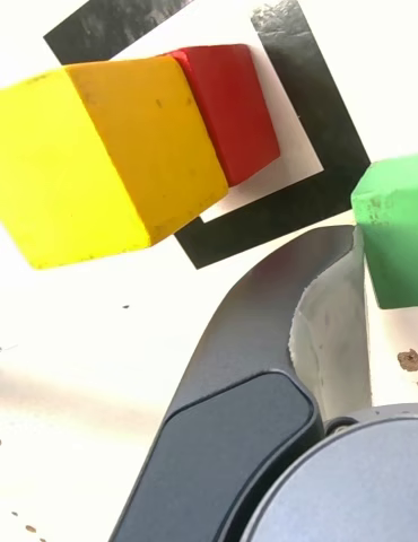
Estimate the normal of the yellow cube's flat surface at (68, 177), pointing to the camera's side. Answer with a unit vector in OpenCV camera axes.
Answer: (-0.44, 0.47, -0.77)
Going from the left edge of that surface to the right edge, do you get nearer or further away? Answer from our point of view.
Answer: Nearer.
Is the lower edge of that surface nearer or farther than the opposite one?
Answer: Farther.
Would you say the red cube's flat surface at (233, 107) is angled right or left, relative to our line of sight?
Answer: Right.
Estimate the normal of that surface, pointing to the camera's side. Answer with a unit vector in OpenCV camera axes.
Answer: (0.80, -0.11, -0.59)
